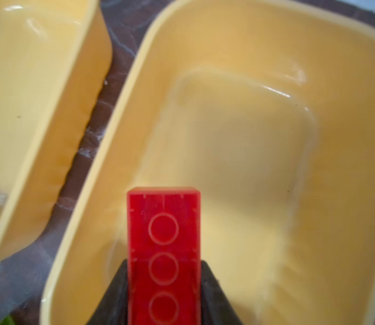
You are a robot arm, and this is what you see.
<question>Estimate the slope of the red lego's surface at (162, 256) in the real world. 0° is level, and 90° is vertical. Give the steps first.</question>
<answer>Normal (right, down, forward): (0.11, -0.04, -0.99)
Up: (0.06, -0.09, -0.99)
Result: 4 degrees</answer>
